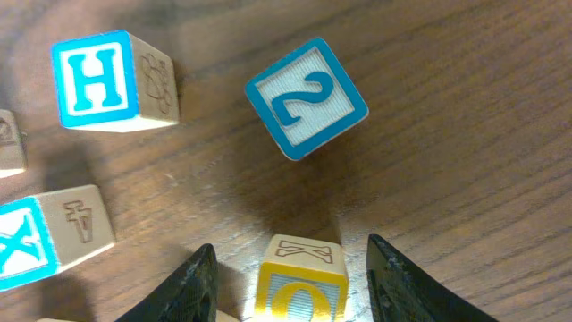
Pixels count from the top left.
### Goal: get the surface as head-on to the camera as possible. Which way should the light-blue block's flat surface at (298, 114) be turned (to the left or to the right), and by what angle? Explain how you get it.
Normal (right, down, forward): [-0.09, 0.03, -1.00]
Result: Turn it right by 3 degrees

